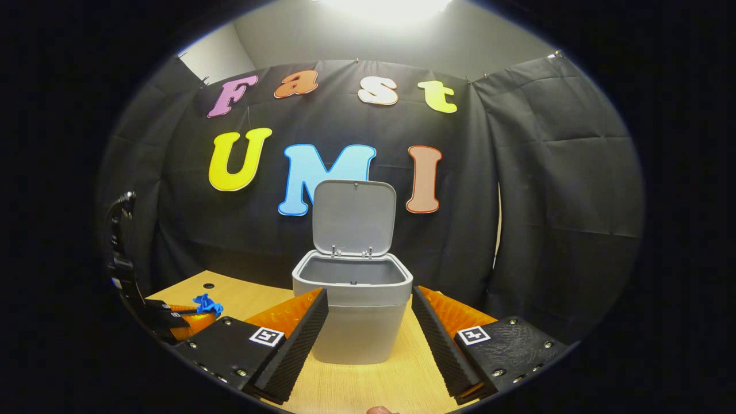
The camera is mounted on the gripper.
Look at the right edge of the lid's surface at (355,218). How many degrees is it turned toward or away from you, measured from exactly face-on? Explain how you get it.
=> Normal (right, down, forward): [0.11, 0.19, -0.97]
Result: away by 3°
